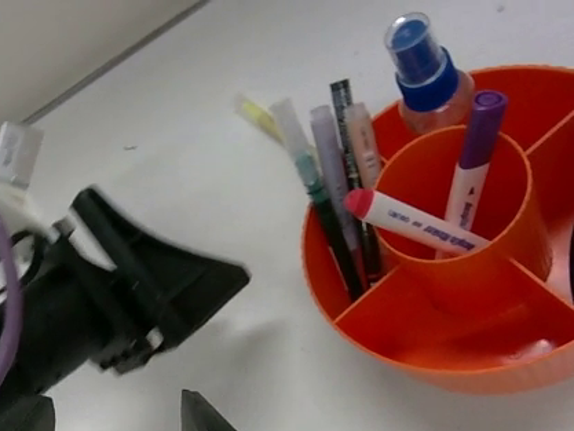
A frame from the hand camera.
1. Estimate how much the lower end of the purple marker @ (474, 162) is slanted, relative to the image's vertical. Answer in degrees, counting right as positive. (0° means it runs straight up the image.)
-17
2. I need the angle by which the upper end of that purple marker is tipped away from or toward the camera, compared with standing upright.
Away by 14°.
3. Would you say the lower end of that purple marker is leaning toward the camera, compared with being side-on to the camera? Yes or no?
No.
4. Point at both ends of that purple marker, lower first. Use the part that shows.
(454, 227) and (495, 91)
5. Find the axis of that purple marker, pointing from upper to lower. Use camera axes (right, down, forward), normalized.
[0.06, 0.70, 0.71]
